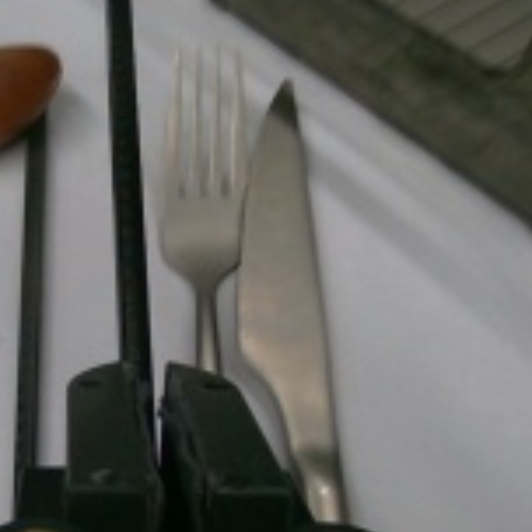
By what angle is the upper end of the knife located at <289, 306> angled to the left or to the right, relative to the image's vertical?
7 deg left
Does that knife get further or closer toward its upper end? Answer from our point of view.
further
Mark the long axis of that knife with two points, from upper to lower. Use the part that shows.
<260, 87> and <316, 521>
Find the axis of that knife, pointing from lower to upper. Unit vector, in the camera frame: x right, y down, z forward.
x=-0.10, y=-0.79, z=0.61
